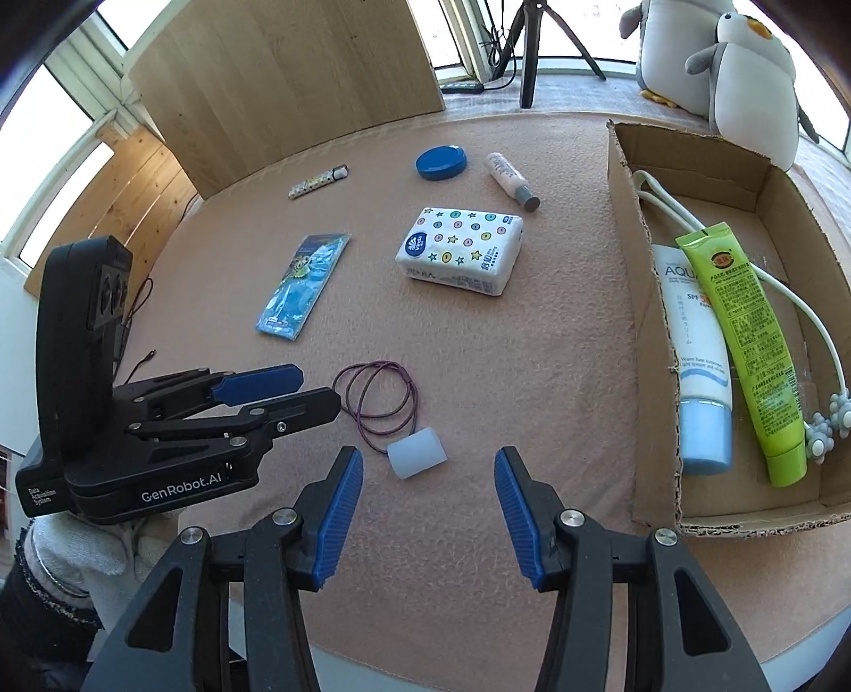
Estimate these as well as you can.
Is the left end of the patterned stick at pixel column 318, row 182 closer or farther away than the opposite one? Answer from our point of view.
farther away

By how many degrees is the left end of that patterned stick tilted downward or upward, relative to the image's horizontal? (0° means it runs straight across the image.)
24° downward

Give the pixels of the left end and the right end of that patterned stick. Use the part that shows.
column 287, row 196 and column 348, row 169

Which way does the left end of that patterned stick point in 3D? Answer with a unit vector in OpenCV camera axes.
[-0.95, 0.18, 0.26]

